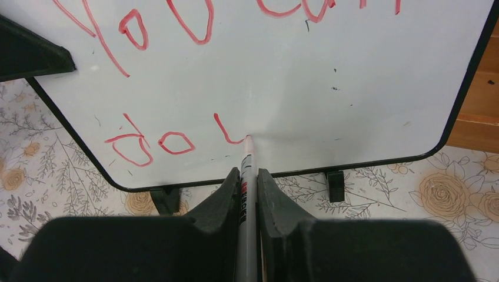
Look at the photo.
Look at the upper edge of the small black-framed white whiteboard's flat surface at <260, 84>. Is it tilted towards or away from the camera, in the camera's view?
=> towards
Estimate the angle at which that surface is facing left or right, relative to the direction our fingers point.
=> right by 1 degree
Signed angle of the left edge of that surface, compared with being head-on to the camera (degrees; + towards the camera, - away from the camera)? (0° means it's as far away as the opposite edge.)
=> 3
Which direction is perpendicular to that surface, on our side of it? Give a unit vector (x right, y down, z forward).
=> (0.01, 0.63, -0.77)
